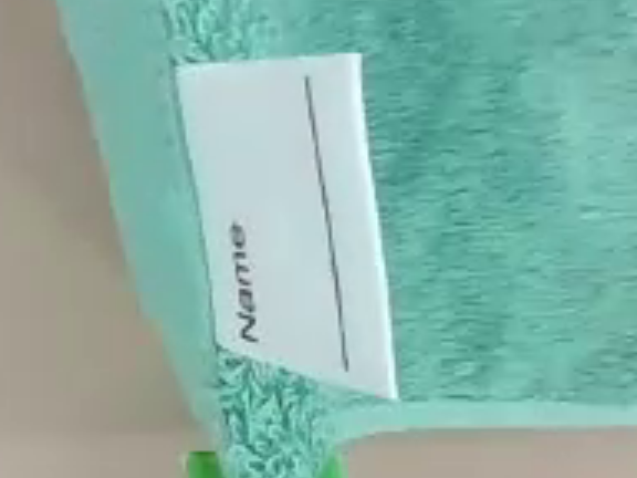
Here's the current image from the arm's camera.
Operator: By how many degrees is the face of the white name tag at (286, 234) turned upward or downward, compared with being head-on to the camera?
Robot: 19 degrees downward.
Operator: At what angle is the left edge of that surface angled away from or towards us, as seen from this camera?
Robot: 25 degrees away from us.
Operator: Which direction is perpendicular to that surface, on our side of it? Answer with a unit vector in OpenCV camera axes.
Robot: x=-0.38, y=0.31, z=-0.87
